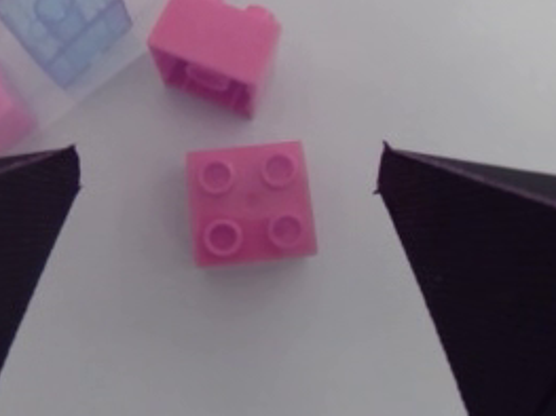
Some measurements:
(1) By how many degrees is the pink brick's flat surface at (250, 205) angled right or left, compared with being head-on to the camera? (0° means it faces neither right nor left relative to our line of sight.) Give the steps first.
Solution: Normal (right, down, forward): (0.12, -0.05, -0.99)
Result: Right by 4°
